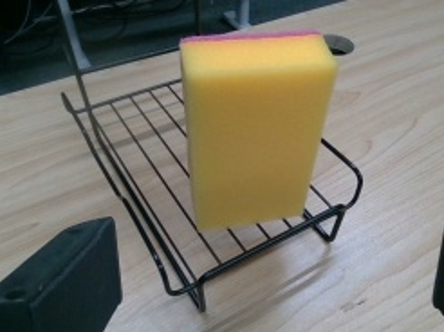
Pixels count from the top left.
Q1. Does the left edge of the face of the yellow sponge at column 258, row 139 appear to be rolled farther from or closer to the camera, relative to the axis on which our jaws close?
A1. Closer

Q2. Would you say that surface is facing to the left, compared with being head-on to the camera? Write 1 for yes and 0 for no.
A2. 0

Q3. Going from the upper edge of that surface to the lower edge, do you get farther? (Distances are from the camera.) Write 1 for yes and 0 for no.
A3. 1

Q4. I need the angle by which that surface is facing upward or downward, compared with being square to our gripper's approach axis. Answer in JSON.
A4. {"direction": "down", "degrees": 32}

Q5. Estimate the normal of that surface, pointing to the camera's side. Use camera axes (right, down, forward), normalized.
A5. [0.19, 0.66, -0.73]

